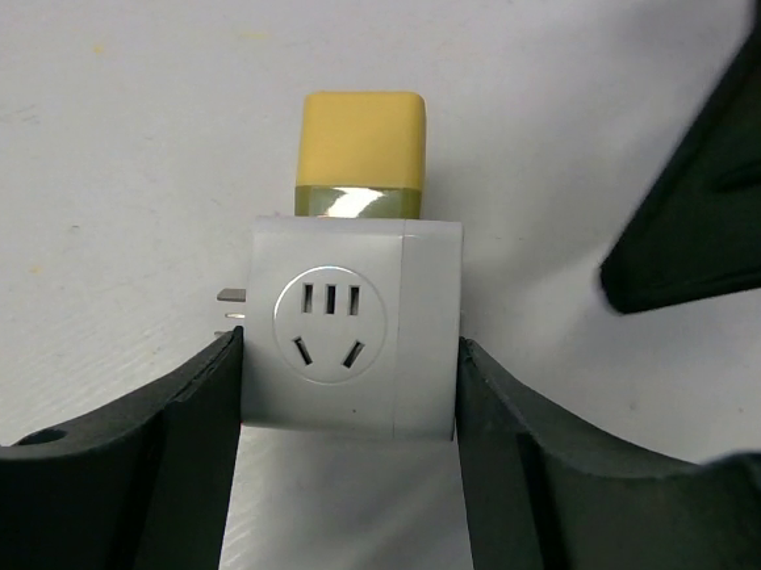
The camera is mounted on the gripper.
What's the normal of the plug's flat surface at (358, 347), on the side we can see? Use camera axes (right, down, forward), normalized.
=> [-0.06, -0.13, -0.99]
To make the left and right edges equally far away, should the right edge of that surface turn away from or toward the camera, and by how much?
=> turn it 6° away from the camera
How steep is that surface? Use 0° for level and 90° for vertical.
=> 14°
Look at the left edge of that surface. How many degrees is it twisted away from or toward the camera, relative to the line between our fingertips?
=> 4° away
